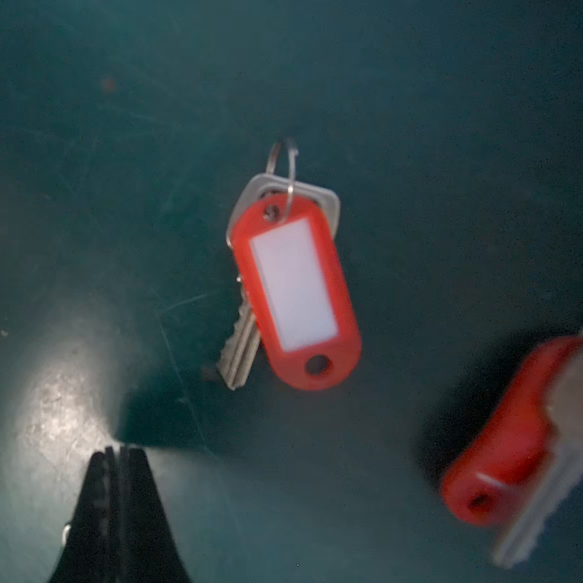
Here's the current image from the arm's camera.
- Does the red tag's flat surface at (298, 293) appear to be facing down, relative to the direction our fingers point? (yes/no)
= no
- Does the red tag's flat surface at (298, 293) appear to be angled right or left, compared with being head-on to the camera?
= right
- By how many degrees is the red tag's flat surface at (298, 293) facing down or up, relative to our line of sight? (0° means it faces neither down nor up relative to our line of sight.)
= down by 9°
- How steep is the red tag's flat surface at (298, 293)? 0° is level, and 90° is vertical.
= 2°
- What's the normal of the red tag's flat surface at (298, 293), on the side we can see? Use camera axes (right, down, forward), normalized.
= [0.32, 0.14, -0.94]
